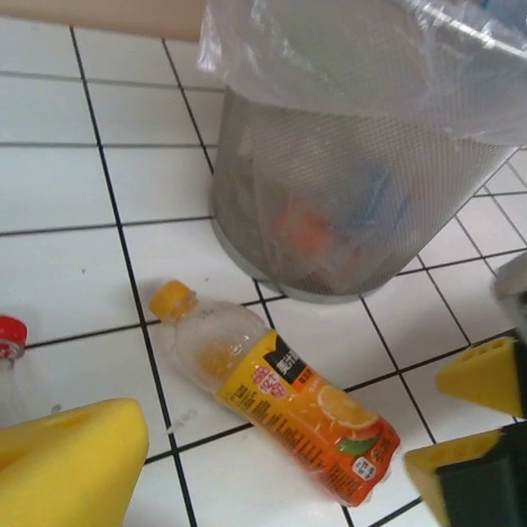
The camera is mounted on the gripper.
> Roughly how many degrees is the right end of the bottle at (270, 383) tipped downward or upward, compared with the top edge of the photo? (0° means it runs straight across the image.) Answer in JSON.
{"direction": "down", "degrees": 38}
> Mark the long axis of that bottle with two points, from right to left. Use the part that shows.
(385, 473) and (156, 293)
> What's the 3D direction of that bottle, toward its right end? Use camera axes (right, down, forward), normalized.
x=0.77, y=0.59, z=-0.26
